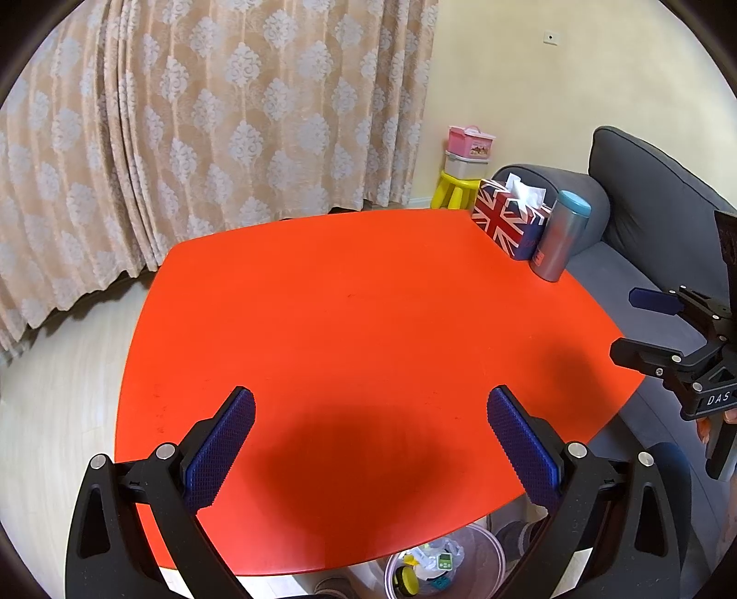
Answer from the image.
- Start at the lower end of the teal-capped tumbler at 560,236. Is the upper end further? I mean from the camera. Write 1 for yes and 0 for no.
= 0
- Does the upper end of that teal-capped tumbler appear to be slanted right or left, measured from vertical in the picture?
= right
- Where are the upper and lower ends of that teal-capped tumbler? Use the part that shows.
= 576,194 and 542,278
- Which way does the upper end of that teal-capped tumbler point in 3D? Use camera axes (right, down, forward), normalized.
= (0.06, -0.76, -0.65)
